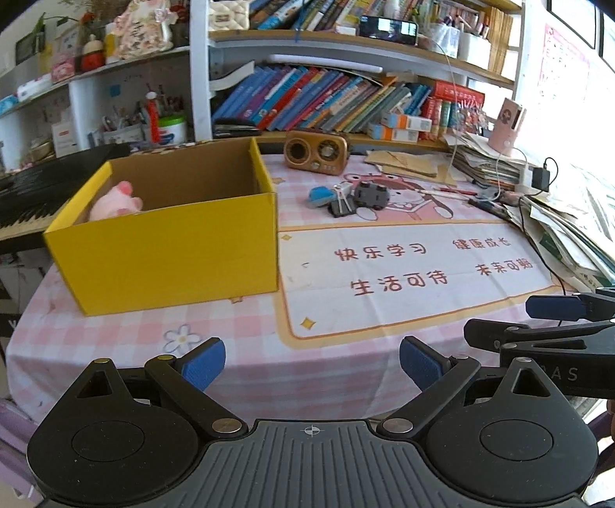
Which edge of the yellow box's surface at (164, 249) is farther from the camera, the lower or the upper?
lower
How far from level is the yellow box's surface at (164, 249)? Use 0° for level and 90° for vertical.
90°
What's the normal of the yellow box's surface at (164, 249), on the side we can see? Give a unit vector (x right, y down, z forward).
[0.26, 0.60, -0.76]
